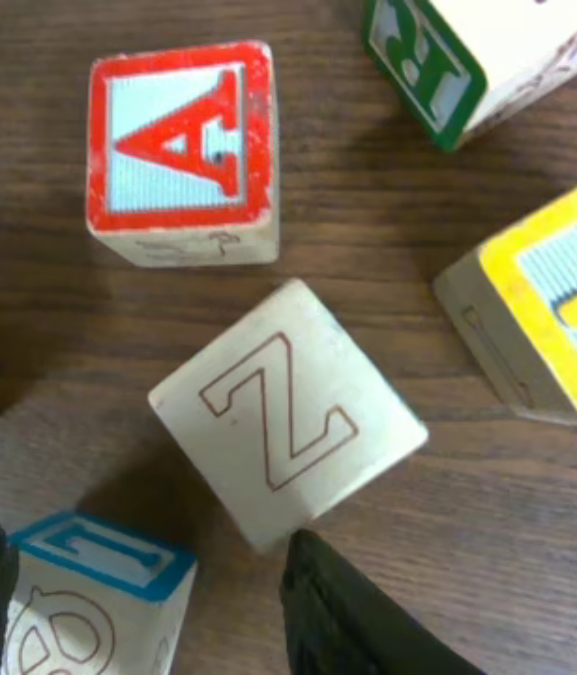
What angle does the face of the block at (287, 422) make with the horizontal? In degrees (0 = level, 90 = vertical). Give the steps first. Normal (right, down, forward): [-0.01, -0.03, -1.00]
Up: [-0.02, -0.07, -1.00]
Result: 2°
